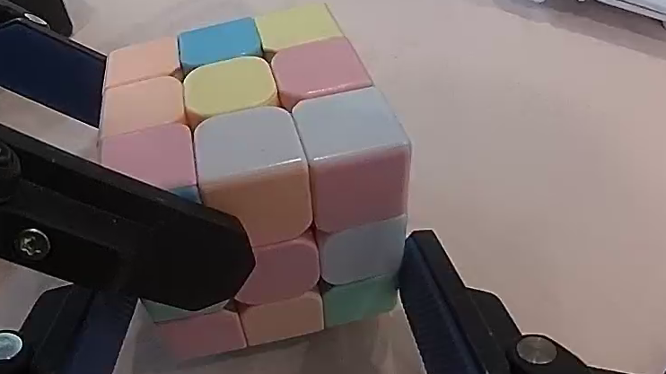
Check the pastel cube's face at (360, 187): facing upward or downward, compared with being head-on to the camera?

down

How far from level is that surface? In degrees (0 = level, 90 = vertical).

77°

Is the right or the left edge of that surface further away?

right

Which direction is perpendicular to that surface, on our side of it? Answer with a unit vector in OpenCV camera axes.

[0.26, 0.65, -0.71]

